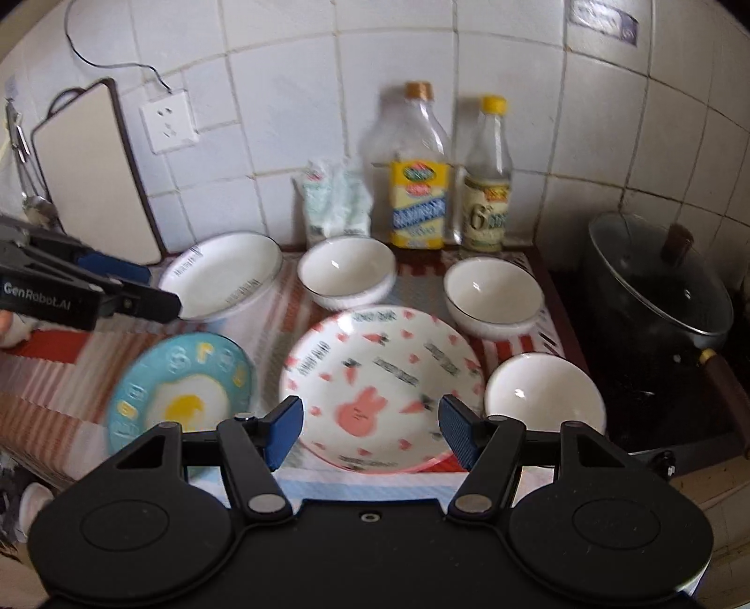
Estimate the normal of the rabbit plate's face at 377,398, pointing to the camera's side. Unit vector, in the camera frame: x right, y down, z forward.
x=-0.05, y=-0.72, z=-0.69

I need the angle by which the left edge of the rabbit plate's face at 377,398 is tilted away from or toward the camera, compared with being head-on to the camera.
3° away from the camera

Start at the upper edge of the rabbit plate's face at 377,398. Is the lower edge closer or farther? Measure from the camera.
closer

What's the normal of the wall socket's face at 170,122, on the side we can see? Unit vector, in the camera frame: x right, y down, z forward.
x=-0.03, y=0.70, z=-0.71

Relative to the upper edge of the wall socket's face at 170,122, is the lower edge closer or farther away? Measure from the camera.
farther away

